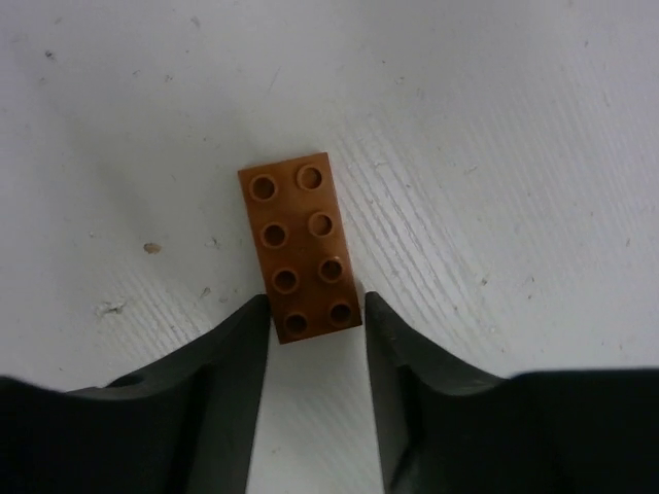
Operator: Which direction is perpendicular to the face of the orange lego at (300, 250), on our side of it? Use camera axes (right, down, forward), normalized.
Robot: x=0.10, y=0.12, z=-0.99
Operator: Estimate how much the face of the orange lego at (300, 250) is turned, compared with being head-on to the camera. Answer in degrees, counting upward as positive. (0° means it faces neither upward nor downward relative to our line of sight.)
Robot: -7
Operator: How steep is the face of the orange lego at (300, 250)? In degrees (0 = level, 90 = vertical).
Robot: 2 deg
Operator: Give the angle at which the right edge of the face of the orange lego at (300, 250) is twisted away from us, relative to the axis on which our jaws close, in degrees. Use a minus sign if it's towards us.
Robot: 6
